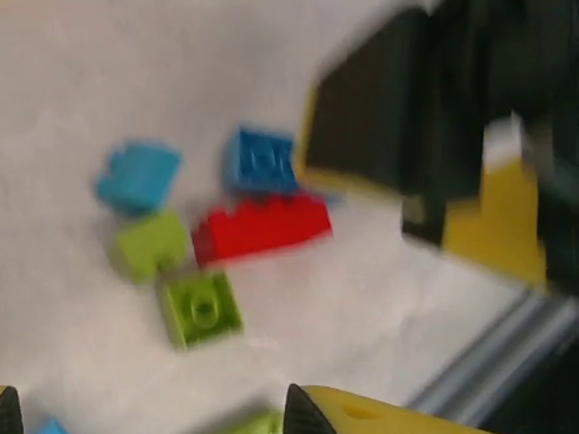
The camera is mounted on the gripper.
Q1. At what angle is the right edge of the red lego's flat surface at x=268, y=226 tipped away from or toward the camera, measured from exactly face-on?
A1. away from the camera by 25 degrees

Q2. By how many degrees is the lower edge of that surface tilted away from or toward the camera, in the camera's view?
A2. toward the camera by 17 degrees

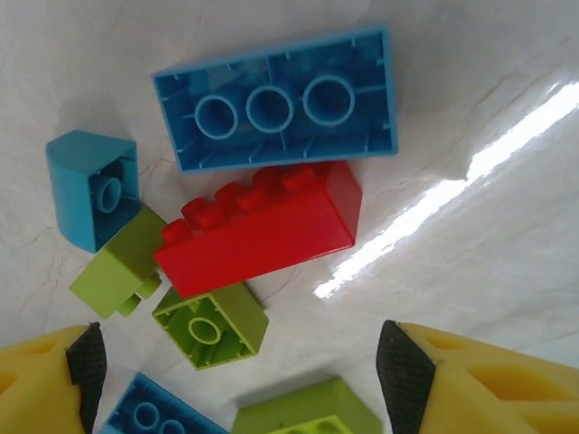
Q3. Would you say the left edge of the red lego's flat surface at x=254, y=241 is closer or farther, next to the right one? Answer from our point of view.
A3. farther

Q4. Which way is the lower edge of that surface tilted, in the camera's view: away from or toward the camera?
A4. away from the camera

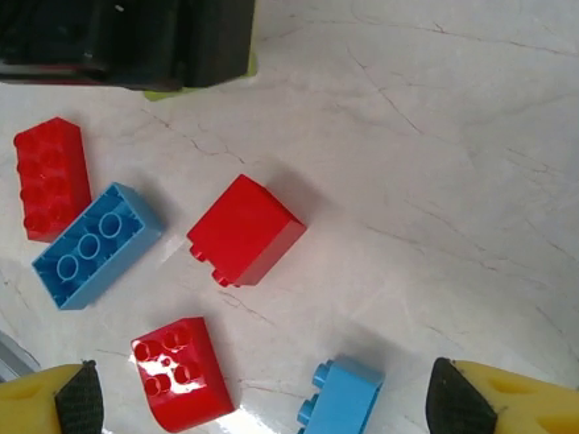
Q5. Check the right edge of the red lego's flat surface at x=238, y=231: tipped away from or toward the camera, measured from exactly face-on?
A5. toward the camera

